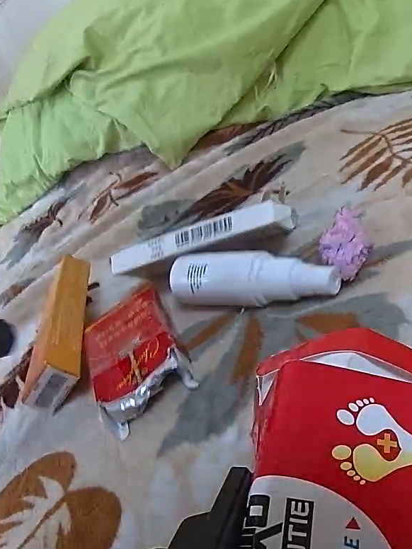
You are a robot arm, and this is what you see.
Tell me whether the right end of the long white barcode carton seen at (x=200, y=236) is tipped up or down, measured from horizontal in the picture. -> up
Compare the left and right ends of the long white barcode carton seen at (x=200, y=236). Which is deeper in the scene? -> the left end
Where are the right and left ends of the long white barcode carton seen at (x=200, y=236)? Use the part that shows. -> (x=292, y=209) and (x=111, y=267)
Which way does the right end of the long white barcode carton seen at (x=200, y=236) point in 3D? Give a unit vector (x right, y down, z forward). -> [0.89, -0.25, -0.38]
